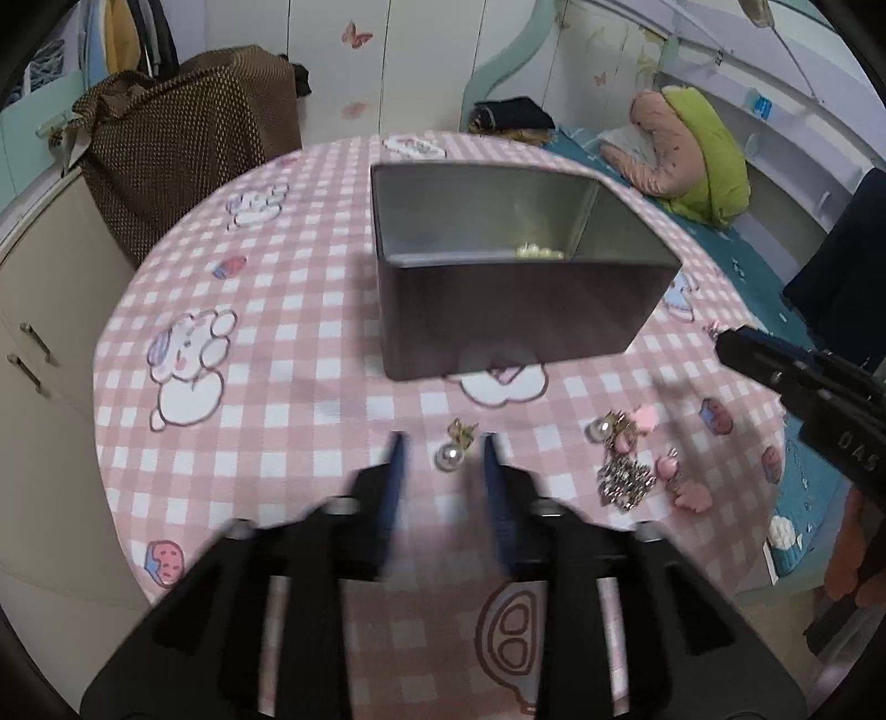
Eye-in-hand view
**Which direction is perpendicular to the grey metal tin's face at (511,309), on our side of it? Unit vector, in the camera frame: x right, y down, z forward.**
[0.20, 0.80, -0.57]

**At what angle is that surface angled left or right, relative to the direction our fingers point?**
14 deg right.

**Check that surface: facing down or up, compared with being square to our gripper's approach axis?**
Down.

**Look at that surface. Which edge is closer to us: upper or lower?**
Upper.

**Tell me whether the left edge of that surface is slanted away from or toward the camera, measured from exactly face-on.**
Toward.

